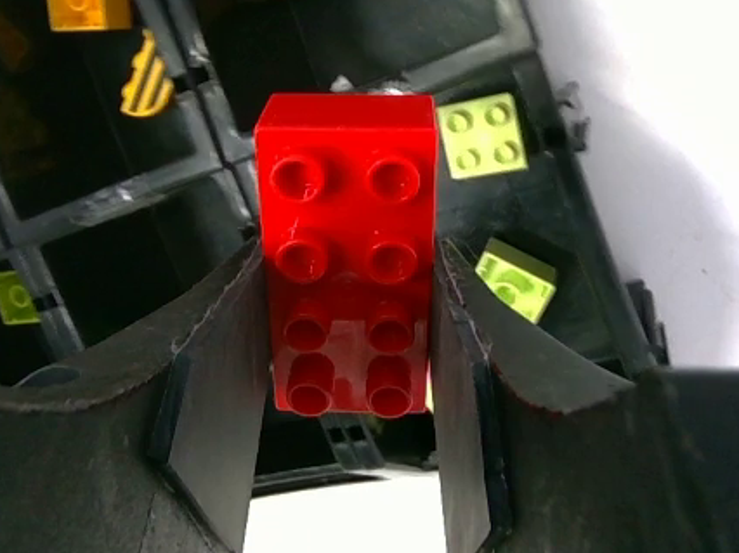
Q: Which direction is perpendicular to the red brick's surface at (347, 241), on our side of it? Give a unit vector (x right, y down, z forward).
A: x=-0.06, y=0.53, z=-0.85
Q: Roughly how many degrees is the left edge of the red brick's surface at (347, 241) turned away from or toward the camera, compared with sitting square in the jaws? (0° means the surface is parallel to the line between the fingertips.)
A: 2° away from the camera
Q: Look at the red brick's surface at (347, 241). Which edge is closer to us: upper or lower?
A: The upper edge
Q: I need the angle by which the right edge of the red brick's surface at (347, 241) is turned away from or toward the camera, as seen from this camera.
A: 6° toward the camera
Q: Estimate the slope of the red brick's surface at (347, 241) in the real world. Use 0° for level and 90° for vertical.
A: 17°
